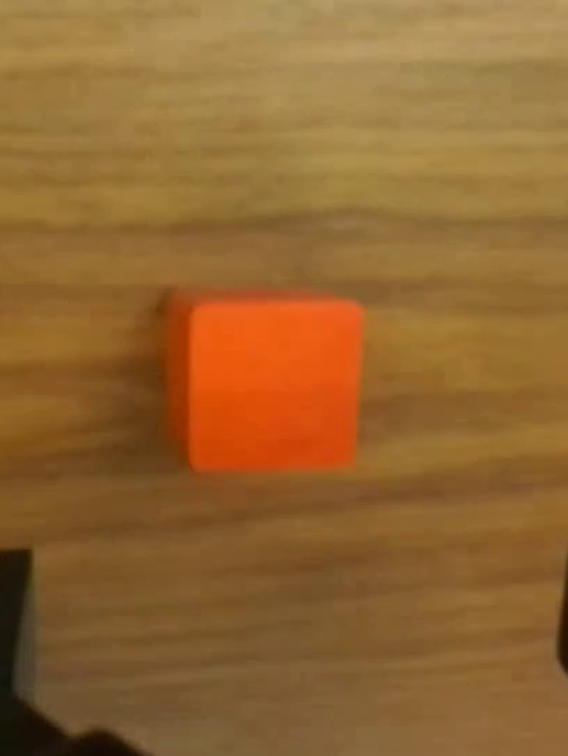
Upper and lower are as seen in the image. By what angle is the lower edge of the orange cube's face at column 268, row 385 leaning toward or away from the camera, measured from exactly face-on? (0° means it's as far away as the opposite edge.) away from the camera by 12°
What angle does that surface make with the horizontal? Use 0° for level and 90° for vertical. 2°
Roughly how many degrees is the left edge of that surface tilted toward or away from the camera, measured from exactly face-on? toward the camera by 9°
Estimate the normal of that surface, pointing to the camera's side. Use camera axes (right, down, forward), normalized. (0.17, 0.19, -0.97)
